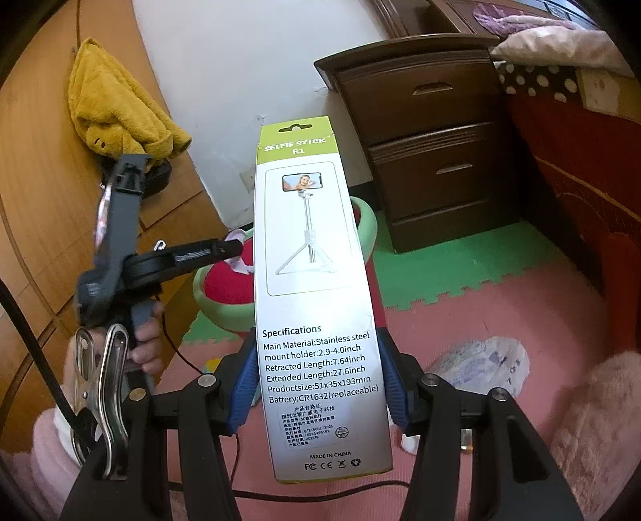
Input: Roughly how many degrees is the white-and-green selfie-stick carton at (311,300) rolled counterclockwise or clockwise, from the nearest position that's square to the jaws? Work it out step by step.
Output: Ends: upper (297,118); lower (330,480)
Axis, lower to upper (right, down, forward): (-0.10, -0.92, 0.37)
Fingers: (0.00, -0.22, 0.97)
Result: counterclockwise by 7 deg
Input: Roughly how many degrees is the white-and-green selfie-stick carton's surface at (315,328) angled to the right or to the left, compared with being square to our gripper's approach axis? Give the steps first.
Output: Normal (right, down, forward): (-0.02, -0.37, -0.93)
Fingers: (0.00, -0.22, 0.97)
Result: to the left by 2 deg
